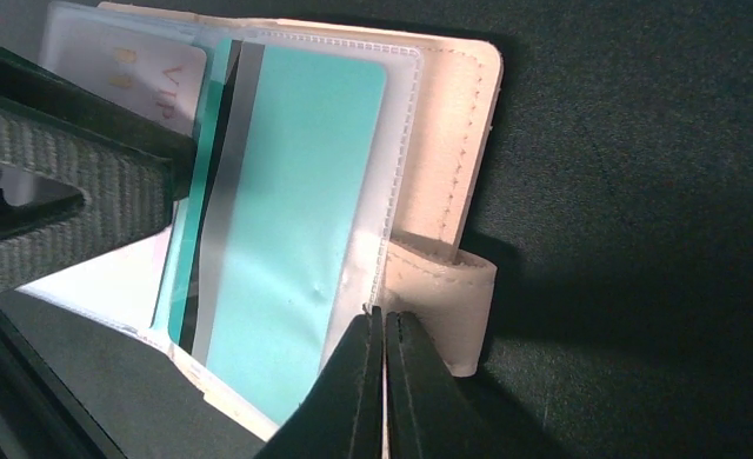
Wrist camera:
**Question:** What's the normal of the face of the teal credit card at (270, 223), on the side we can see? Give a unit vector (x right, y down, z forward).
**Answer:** x=-0.49, y=0.08, z=-0.87

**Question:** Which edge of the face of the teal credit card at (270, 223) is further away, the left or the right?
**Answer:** the left edge

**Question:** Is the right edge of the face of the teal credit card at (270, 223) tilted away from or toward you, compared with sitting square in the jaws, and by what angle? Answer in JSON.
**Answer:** {"direction": "toward", "degrees": 28}

